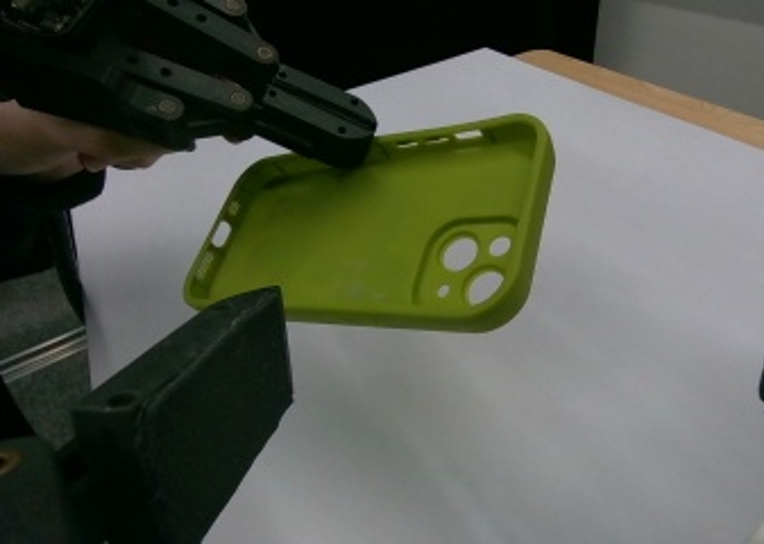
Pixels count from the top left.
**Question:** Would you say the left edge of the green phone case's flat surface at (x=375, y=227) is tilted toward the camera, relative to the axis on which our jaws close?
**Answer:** No.

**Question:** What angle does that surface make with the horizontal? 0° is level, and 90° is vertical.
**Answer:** 27 degrees.

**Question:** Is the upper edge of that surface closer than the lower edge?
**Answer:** No.

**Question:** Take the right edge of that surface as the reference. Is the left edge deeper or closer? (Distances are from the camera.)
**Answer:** Deeper.

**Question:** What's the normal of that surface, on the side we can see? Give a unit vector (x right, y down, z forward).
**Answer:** (-0.56, -0.46, -0.69)

